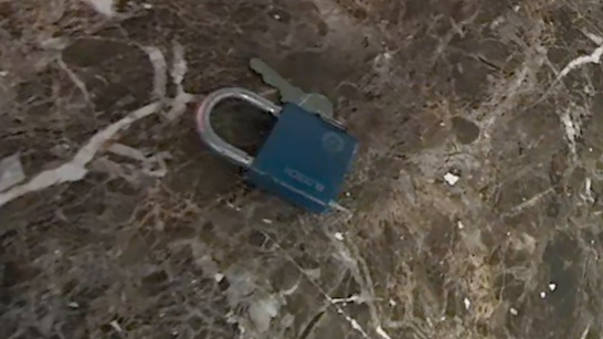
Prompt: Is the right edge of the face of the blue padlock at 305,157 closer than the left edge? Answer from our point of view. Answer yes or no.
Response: no

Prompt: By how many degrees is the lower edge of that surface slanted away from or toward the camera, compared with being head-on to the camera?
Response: 24 degrees toward the camera

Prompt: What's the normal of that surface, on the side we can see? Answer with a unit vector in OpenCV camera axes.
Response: x=0.36, y=-0.36, z=-0.86

